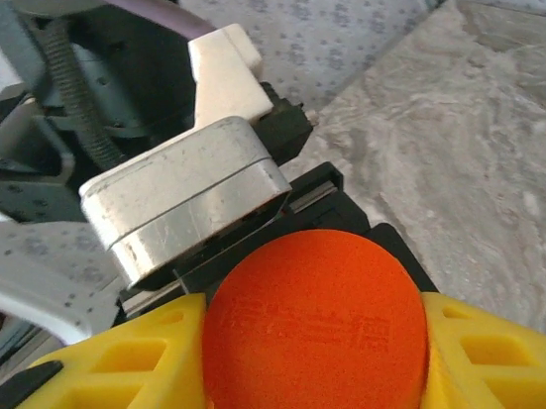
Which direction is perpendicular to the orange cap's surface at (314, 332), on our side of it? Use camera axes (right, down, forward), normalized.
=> [-0.13, -0.55, -0.83]
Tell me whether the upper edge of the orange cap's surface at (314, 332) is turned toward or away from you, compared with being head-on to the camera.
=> away
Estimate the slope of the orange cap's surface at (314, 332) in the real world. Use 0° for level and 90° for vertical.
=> 30°
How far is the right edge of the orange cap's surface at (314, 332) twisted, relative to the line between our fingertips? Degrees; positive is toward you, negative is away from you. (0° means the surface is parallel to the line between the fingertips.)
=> 2
